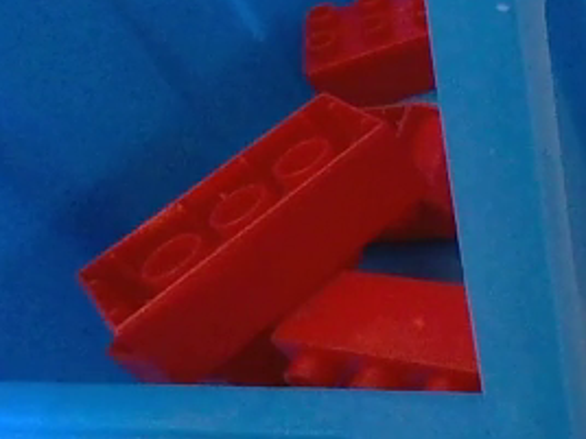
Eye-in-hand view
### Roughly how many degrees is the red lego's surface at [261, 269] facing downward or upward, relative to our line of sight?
Down by 13°

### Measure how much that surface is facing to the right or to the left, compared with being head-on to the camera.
Right by 18°

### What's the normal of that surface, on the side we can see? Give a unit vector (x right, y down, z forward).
(0.33, 0.18, -0.93)

